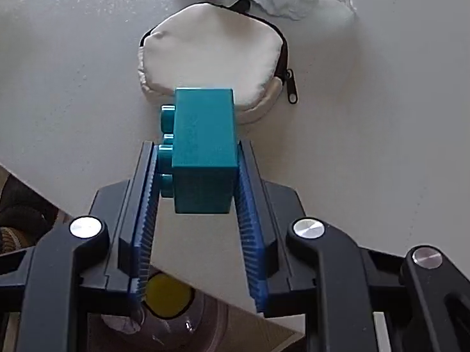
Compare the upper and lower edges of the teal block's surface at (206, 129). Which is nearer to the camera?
The lower edge.
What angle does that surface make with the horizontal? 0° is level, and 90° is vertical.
12 degrees.
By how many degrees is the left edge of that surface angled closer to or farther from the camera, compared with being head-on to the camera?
1 degree closer to the camera.
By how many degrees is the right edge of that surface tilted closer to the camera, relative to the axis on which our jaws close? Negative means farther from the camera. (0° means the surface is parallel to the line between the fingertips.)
1
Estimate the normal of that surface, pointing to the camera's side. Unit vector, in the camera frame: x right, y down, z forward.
(0.07, -0.48, -0.87)
